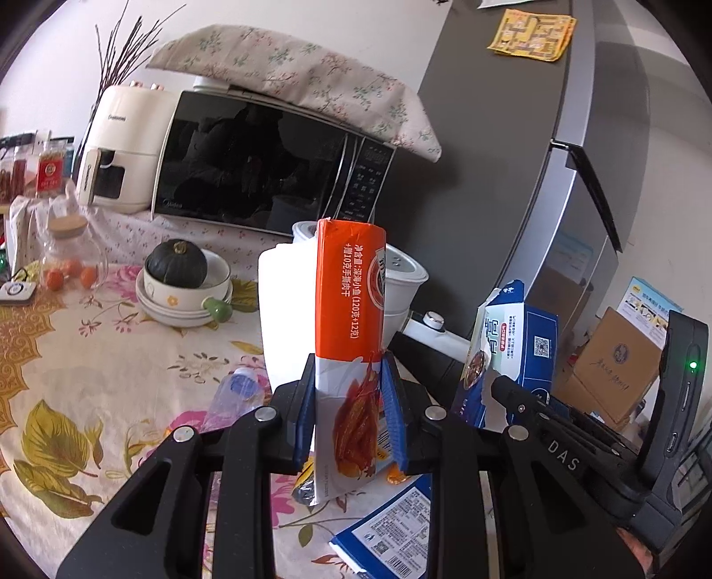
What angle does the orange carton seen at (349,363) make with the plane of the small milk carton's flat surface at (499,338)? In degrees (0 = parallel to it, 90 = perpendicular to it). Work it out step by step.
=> Ends: lower (343,504); upper (354,220)
Axis, upper to lower (right, down, forward): x=-0.04, y=1.00, z=0.01
Other normal: x=-0.88, y=-0.35, z=-0.33
Result: 19 deg
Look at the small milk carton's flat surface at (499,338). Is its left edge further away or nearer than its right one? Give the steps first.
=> Normal (right, down, forward): x=-0.88, y=-0.35, z=-0.33
Result: Further away
